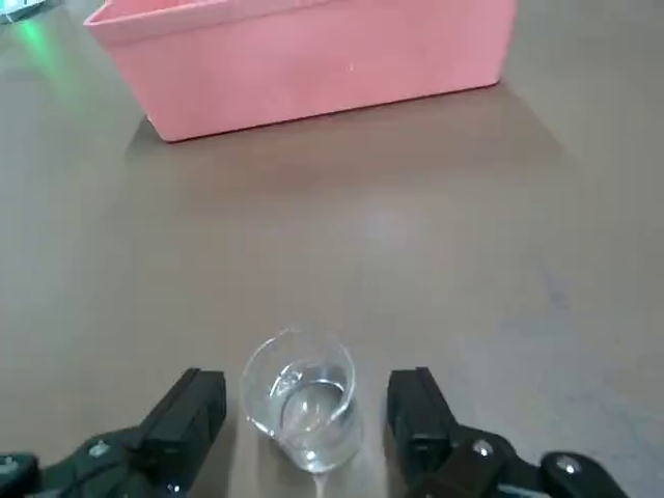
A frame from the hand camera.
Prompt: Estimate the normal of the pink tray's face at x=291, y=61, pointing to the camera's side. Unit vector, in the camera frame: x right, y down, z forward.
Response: [0.08, 0.78, -0.62]

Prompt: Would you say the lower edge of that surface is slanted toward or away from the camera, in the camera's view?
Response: Away from the camera

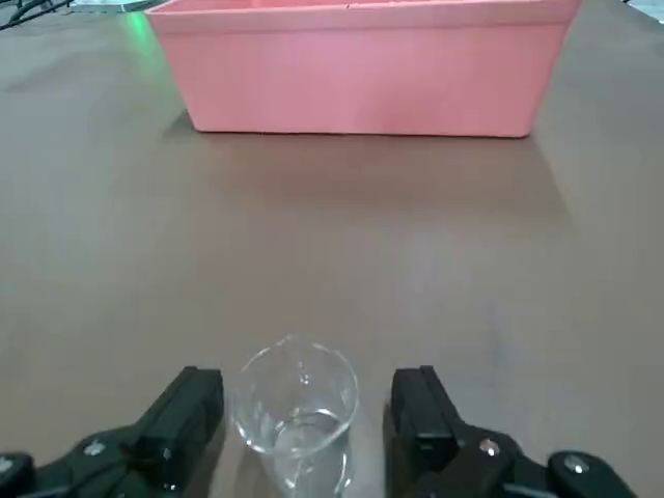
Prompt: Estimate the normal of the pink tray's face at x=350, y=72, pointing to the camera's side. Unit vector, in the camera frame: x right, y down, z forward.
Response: [-0.17, 0.72, -0.67]

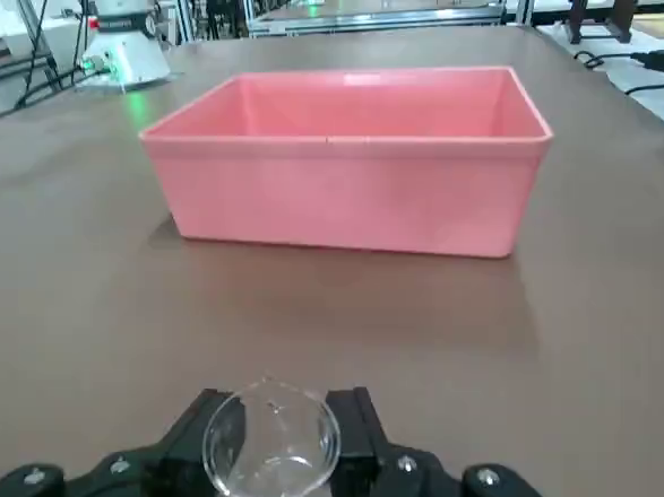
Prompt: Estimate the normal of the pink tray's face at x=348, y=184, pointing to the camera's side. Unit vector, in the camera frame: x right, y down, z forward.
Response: [-0.19, 0.61, -0.77]

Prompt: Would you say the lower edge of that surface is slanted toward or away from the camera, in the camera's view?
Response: Away from the camera

